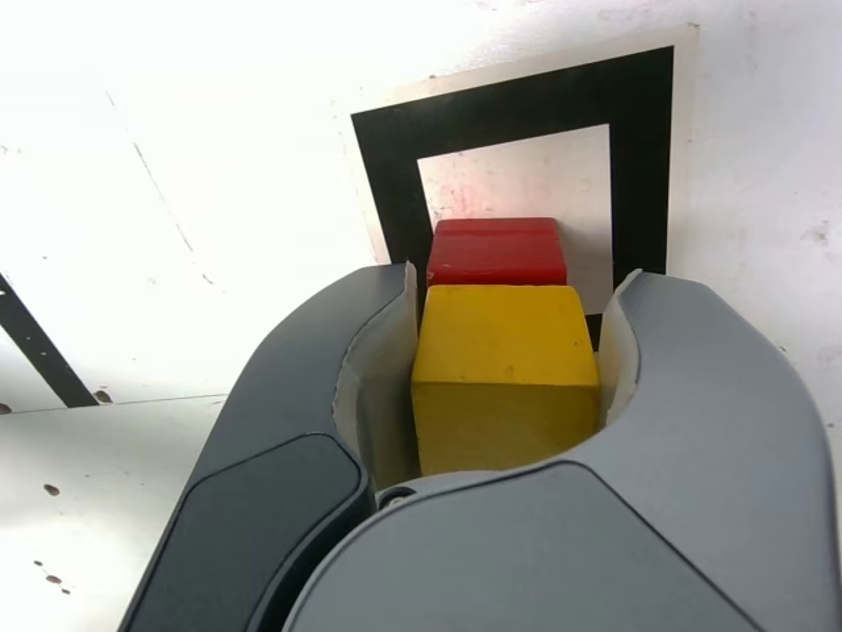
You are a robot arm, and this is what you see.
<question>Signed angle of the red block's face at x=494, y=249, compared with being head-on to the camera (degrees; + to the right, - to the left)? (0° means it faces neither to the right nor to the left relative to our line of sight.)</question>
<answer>-2</answer>
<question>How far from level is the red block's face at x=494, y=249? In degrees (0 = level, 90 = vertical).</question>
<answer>88°.</answer>
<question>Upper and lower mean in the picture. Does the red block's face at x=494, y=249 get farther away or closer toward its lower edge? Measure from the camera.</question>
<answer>Closer.</answer>
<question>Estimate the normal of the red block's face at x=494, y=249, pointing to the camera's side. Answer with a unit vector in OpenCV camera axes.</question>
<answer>[-0.08, -0.85, -0.52]</answer>
